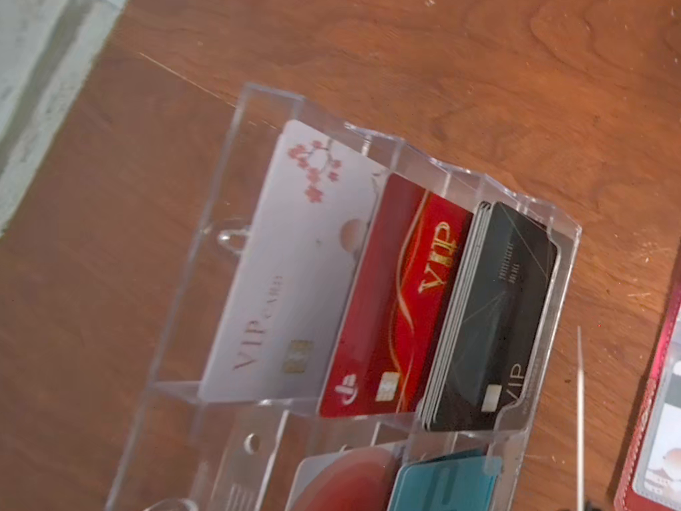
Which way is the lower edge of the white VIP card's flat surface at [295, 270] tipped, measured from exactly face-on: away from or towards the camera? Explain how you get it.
Normal (right, down, forward): (0.47, 0.20, -0.86)
Result: away from the camera
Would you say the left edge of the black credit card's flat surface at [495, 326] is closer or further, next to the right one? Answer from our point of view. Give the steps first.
Normal (right, down, forward): (0.38, 0.15, -0.92)
Result: closer
